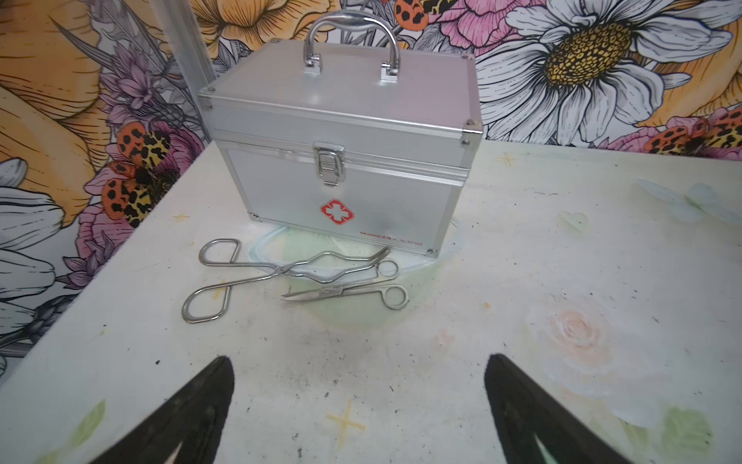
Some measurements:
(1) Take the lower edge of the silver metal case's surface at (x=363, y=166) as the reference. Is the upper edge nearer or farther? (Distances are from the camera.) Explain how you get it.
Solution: Normal (right, down, forward): (-0.22, 0.74, -0.64)
Result: nearer
